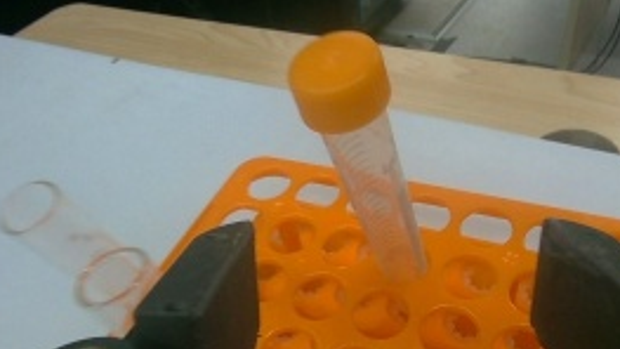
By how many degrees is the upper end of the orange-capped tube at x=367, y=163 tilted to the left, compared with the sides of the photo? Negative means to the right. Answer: 19
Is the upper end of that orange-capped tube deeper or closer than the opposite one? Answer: Closer.
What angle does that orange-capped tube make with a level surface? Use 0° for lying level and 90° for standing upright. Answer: 79°.
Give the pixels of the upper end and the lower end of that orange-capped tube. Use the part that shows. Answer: x=322, y=36 and x=408, y=280
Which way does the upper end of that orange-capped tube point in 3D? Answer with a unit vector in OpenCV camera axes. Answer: [-0.31, -0.62, -0.72]
